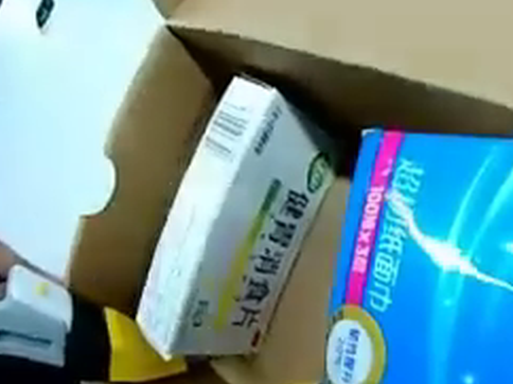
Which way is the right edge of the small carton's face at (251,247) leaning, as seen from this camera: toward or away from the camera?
away
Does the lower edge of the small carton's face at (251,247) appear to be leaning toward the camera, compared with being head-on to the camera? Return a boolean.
false
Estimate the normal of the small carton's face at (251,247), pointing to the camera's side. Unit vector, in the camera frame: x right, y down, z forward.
(0.62, 0.36, -0.70)
